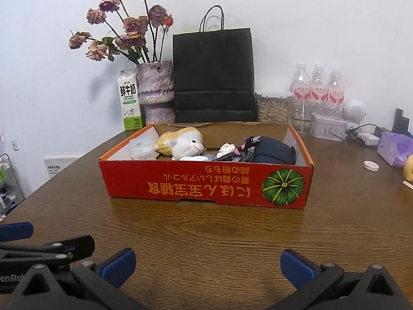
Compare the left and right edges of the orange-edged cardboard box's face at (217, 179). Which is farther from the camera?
Left
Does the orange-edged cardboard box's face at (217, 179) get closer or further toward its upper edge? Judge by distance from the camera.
Closer
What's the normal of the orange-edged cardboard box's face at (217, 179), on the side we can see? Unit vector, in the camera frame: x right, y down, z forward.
x=-0.19, y=0.41, z=-0.89
